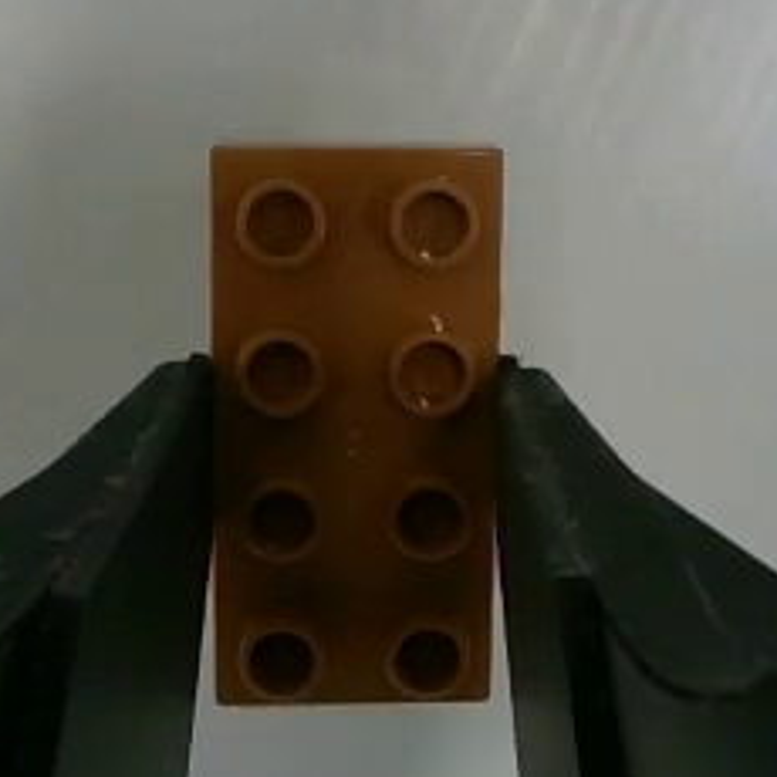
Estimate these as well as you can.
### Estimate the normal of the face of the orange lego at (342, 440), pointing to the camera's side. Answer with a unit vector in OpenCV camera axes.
[0.03, 0.18, -0.98]

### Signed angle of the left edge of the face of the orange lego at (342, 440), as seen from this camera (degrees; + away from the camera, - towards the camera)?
0

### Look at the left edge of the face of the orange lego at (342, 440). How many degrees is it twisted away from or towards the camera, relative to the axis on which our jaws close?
3° towards

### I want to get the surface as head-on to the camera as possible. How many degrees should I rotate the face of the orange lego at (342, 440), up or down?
turn it 12° up

